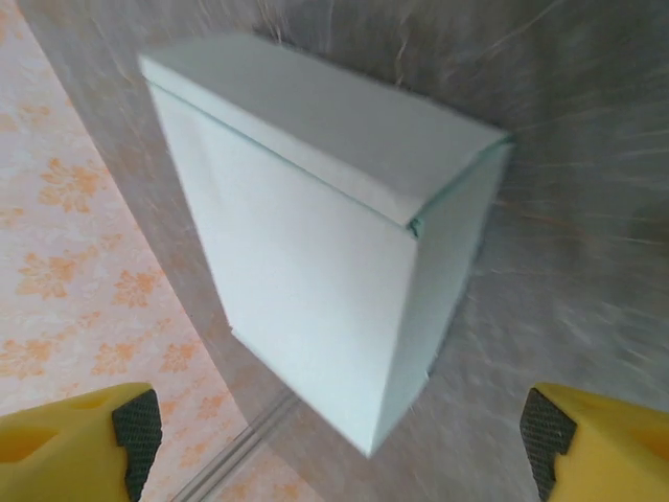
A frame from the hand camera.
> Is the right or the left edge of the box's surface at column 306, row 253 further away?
the left edge
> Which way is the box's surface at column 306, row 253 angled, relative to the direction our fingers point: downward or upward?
downward
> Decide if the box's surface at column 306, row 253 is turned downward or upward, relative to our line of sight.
downward
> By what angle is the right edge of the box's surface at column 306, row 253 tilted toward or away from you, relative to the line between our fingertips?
toward me by 41°
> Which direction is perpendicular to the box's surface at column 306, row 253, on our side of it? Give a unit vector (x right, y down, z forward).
(-0.66, 0.54, -0.52)
